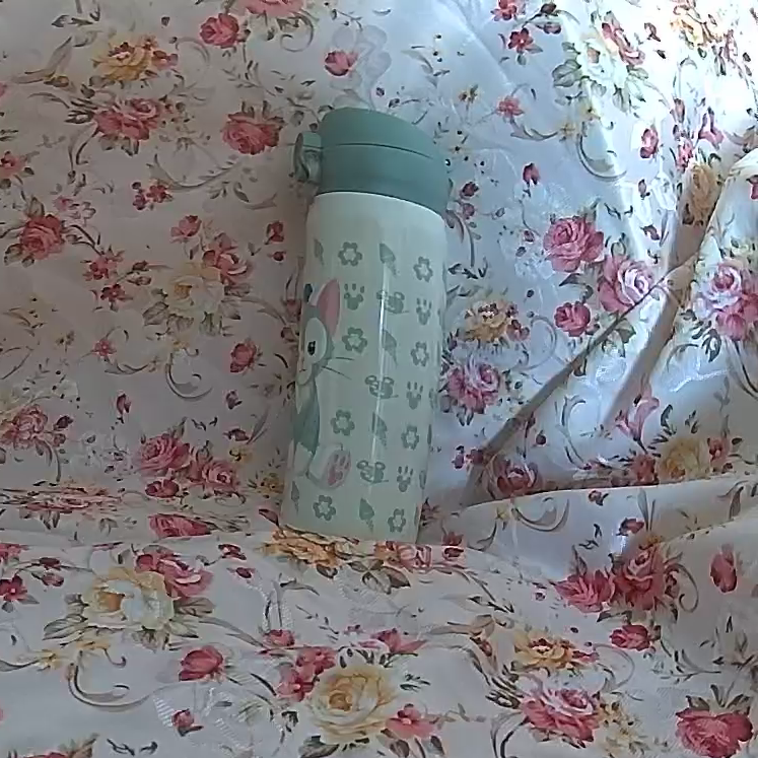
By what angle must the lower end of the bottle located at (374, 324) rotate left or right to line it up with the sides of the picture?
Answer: Turn it 3 degrees right
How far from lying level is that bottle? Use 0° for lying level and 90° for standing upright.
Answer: 75 degrees
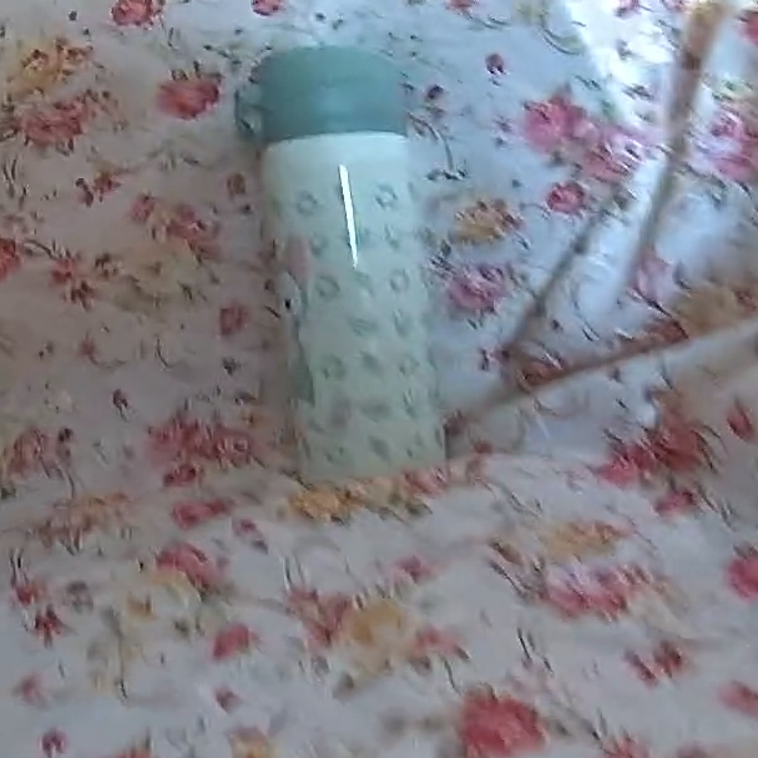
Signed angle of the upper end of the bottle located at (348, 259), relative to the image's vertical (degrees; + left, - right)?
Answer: 8
